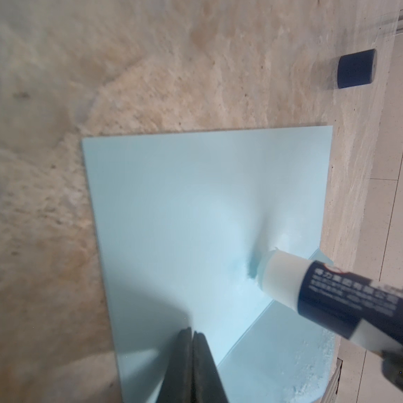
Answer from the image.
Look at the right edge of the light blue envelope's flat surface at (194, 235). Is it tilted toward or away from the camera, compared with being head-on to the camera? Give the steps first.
Normal (right, down, forward): (0.76, 0.13, -0.63)
Result: Away from the camera.

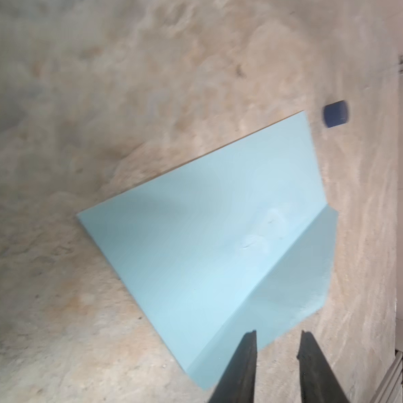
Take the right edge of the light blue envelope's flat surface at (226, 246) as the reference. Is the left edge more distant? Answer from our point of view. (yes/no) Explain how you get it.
Normal (right, down, forward): (0.51, -0.03, -0.86)
Result: No.

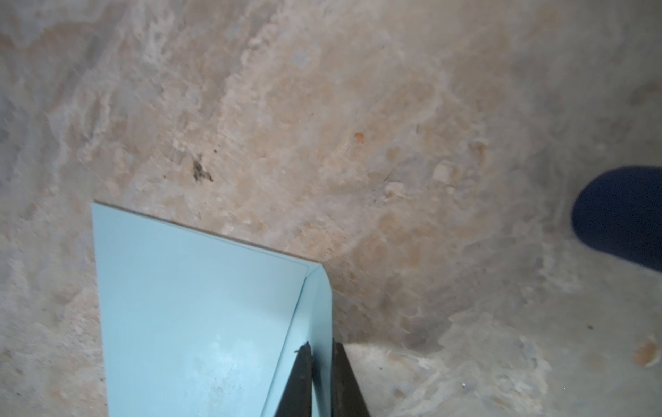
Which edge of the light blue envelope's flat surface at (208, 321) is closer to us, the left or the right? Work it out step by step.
Normal (right, down, forward): (-0.14, 0.18, -0.97)
Result: The right edge.

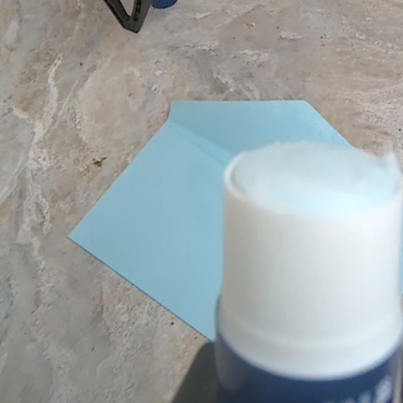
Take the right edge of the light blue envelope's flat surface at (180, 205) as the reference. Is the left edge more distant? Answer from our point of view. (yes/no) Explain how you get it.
Normal (right, down, forward): (-0.23, -0.50, -0.84)
Result: Yes.

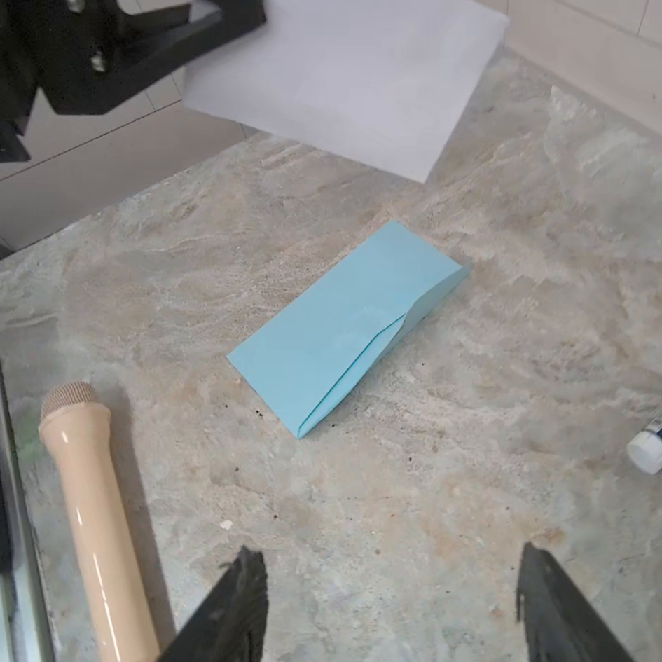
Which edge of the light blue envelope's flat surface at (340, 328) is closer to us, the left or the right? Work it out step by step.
Normal (right, down, forward): (-0.20, -0.55, -0.81)
Result: The right edge.

